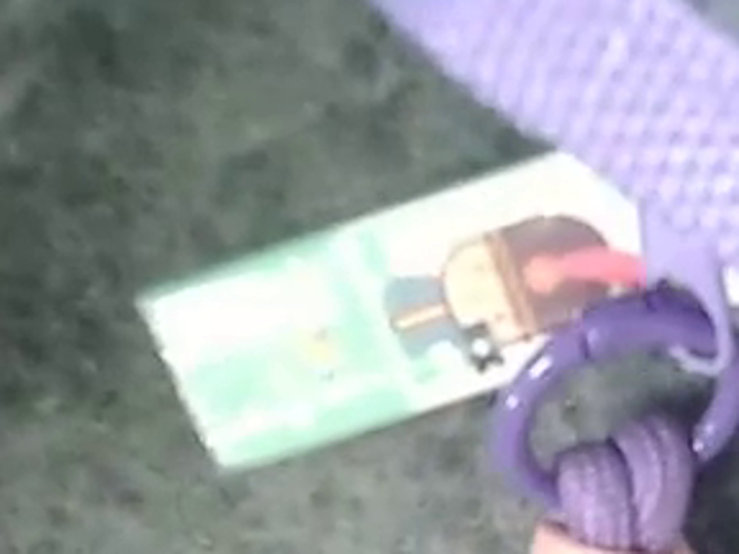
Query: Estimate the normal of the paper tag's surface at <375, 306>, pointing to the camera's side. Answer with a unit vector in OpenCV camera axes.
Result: [-0.28, 0.11, -0.95]
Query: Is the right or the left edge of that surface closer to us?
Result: Right
